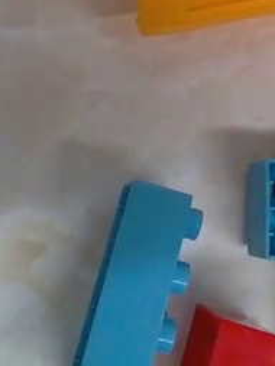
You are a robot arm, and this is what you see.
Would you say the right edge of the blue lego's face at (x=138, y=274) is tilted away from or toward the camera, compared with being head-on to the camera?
away
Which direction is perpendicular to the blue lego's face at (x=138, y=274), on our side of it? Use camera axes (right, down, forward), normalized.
x=0.14, y=-0.03, z=-0.99
